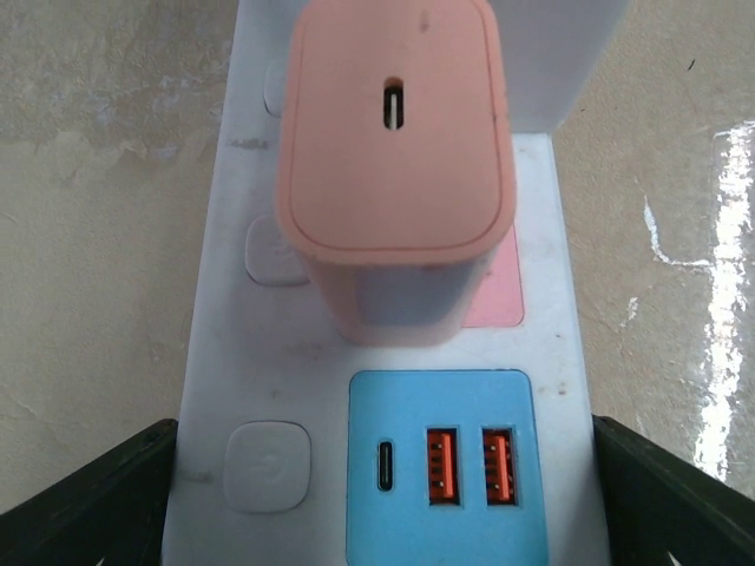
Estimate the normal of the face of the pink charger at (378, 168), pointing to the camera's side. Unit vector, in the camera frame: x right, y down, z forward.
(-0.07, -0.34, -0.94)
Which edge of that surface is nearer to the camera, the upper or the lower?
The lower edge
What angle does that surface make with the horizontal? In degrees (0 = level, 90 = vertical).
11°
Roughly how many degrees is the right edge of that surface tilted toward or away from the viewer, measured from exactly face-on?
4° toward the viewer
